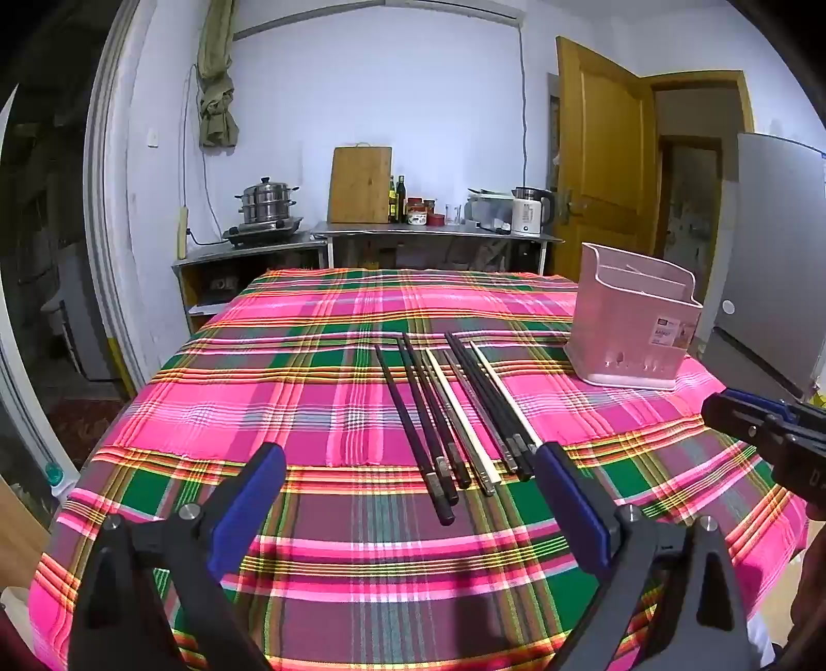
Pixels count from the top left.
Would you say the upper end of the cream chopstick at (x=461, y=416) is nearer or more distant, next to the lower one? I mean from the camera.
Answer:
More distant.
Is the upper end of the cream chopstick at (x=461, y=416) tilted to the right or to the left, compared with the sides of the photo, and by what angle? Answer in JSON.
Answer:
{"direction": "left", "degrees": 27}
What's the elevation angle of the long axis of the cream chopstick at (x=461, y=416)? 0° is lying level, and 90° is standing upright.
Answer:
1°.
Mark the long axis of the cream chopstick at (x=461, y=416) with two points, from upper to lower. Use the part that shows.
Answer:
(x=426, y=348) and (x=496, y=484)
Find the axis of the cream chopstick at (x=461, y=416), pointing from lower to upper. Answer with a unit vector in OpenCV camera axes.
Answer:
[-0.21, -0.42, 0.88]
